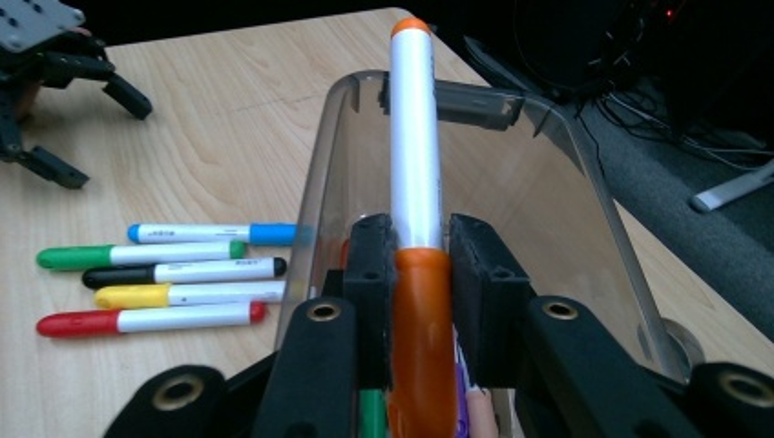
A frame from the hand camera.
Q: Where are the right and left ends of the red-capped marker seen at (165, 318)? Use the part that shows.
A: (265, 311) and (37, 327)
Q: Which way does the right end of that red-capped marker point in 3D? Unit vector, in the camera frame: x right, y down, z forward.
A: [0.98, -0.02, 0.22]
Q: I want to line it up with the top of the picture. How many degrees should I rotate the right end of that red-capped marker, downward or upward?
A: turn it down by 4°
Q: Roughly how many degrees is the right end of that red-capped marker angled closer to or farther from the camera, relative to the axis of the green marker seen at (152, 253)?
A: farther by 1°
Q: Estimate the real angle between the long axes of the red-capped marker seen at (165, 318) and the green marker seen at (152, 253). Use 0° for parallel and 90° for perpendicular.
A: 1°
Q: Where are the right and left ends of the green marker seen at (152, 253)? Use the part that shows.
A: (243, 249) and (37, 260)
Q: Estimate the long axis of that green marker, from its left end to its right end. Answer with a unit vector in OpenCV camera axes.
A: [0.98, -0.04, 0.21]
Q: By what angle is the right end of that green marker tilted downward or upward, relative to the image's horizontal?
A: up by 3°
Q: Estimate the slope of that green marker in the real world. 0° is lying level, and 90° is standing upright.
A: 0°
